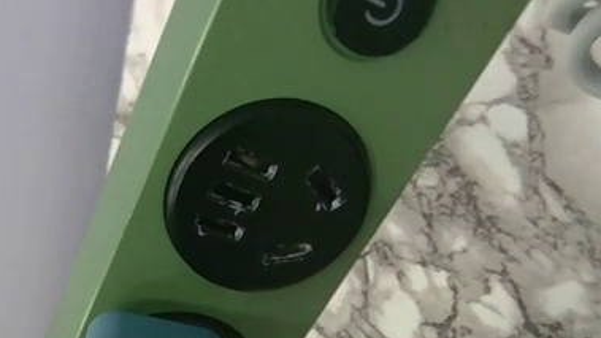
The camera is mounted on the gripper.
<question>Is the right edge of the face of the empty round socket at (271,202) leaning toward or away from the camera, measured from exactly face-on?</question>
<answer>Away</answer>
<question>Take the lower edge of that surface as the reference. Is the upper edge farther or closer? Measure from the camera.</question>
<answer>Closer</answer>
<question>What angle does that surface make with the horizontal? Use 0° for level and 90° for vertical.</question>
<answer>65°</answer>
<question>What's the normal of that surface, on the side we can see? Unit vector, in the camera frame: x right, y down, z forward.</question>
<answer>[0.16, 0.37, -0.91]</answer>
